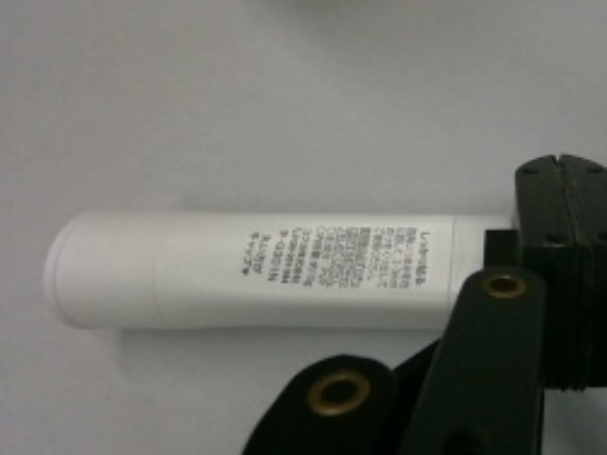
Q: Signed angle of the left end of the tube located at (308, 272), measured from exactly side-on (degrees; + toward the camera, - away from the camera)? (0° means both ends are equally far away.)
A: -25
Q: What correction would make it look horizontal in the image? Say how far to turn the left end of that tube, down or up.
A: Turn it up by 1°.
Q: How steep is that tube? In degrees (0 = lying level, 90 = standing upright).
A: 1°.
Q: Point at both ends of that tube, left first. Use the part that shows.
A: (42, 276) and (509, 269)
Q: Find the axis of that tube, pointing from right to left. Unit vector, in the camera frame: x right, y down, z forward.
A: [-0.92, 0.00, 0.38]
